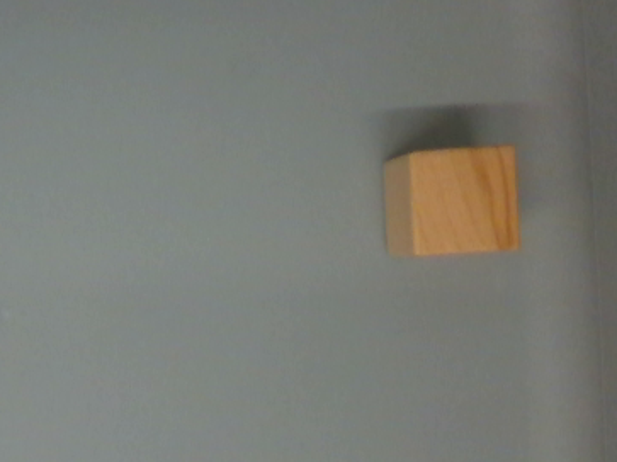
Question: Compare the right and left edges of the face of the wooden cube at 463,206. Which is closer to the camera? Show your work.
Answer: Normal (right, down, forward): (0.19, 0.00, -0.98)
Result: left

